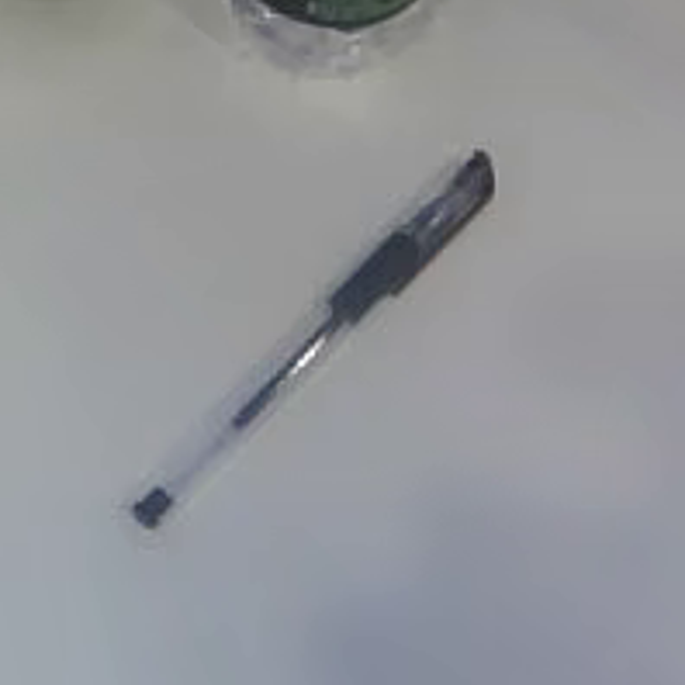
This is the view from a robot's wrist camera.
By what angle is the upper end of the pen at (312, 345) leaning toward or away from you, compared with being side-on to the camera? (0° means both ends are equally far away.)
22 degrees away.

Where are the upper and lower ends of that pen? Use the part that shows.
(492, 160) and (139, 523)

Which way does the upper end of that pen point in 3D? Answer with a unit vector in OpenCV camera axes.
(0.64, -0.67, 0.38)

